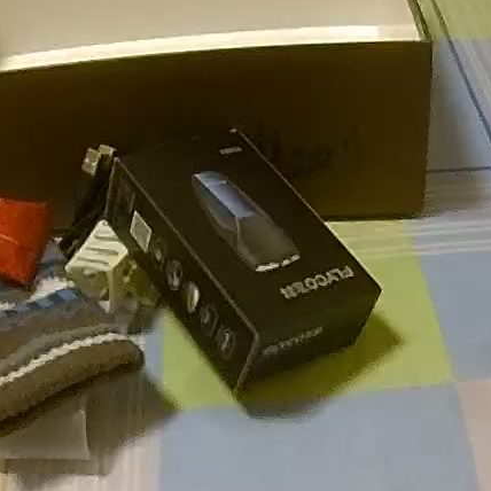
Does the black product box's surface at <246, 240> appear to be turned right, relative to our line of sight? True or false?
true
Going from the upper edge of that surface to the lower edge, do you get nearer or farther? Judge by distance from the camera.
nearer
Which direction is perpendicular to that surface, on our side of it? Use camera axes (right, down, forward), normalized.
(0.25, -0.69, -0.68)
